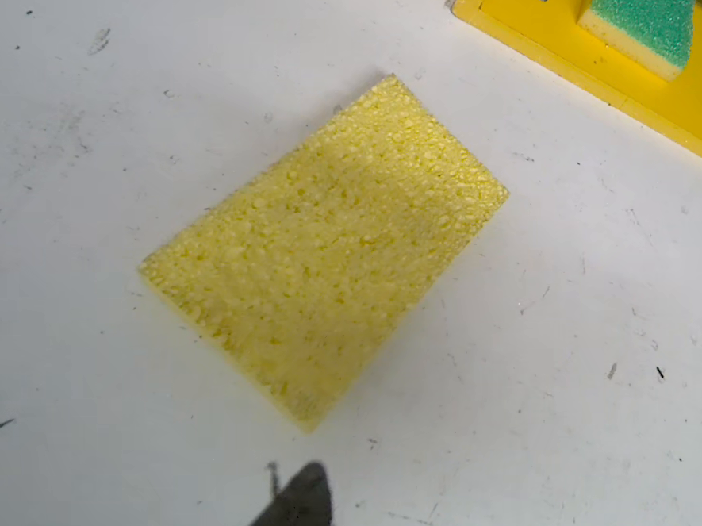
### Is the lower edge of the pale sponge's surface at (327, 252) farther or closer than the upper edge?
closer

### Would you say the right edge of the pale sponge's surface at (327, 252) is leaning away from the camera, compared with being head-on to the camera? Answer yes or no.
yes

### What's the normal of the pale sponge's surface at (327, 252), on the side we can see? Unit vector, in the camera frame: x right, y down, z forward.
[0.18, -0.28, -0.94]

